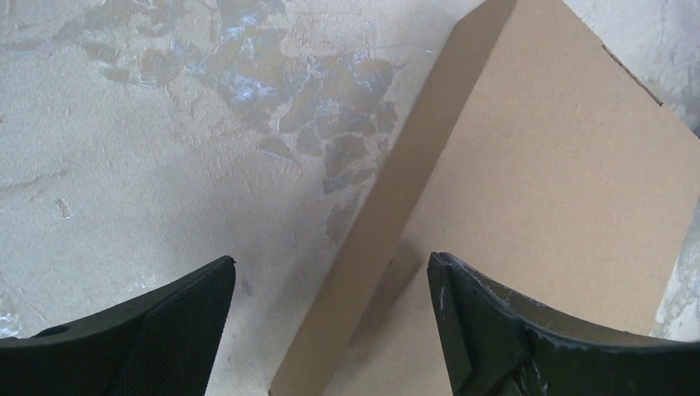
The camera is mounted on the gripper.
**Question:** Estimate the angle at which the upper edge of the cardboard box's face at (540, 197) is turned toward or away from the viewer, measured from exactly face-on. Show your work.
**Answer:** Normal (right, down, forward): (0.32, 0.01, -0.95)
Result: 1 deg toward the viewer

